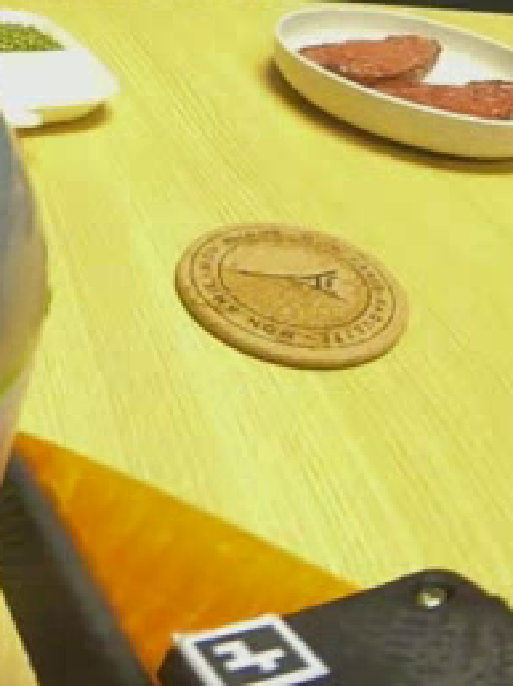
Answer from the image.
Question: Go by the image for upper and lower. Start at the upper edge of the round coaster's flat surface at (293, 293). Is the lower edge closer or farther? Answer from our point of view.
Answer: closer

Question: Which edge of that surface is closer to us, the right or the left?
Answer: the left edge

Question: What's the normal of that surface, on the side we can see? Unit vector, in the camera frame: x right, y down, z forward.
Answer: [0.30, -0.66, -0.69]

